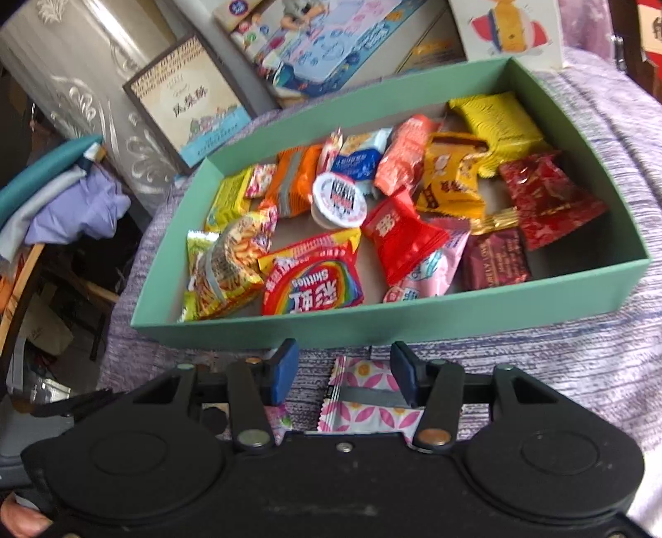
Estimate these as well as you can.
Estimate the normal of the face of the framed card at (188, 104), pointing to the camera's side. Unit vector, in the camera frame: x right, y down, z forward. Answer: [0.28, 0.53, -0.80]
